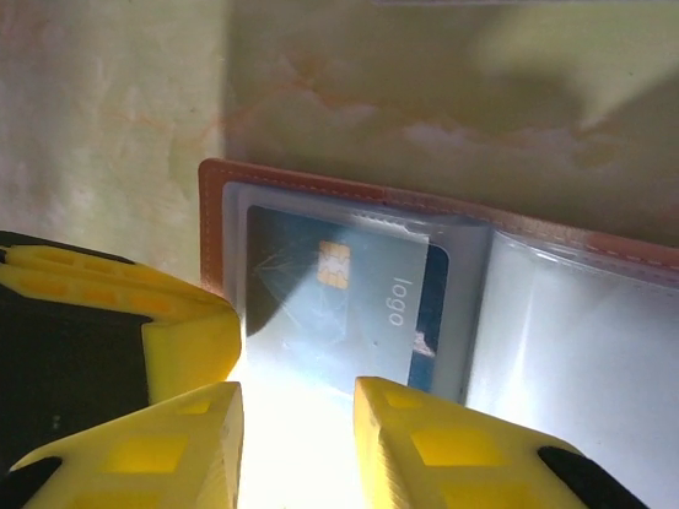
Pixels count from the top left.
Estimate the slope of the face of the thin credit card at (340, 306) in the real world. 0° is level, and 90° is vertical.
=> 2°
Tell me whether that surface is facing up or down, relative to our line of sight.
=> down
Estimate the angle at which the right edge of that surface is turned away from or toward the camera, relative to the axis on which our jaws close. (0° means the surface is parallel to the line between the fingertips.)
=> 37° toward
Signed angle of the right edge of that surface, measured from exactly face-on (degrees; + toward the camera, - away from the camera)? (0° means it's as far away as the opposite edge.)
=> 34
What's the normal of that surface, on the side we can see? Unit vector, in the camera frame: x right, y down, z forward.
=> (-0.53, 0.26, -0.81)
